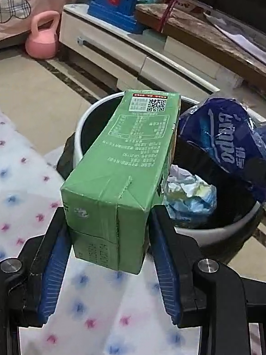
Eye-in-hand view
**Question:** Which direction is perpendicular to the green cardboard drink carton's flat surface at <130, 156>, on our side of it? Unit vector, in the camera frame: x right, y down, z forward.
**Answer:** x=0.02, y=-0.75, z=-0.66

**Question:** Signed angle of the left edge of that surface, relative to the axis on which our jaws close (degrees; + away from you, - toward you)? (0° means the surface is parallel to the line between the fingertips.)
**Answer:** 3

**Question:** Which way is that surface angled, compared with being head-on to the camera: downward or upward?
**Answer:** Up

